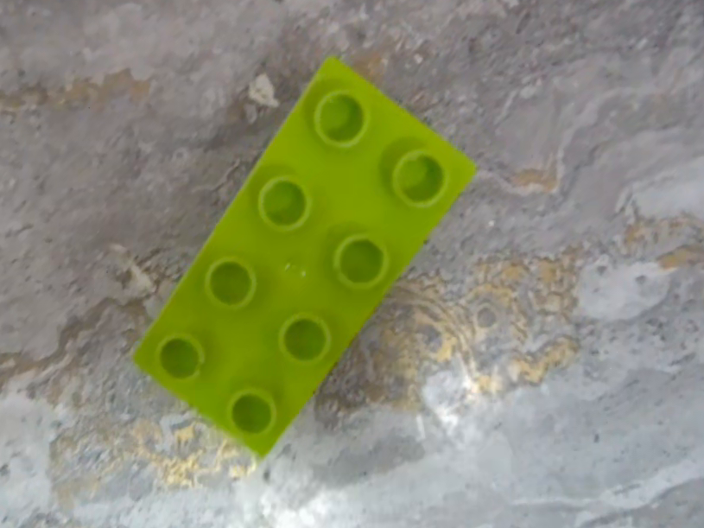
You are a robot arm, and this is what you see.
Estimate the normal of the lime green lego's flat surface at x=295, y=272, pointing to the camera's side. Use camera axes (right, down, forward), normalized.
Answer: (0.13, 0.16, -0.98)
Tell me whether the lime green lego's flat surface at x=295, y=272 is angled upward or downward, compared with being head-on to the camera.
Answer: downward
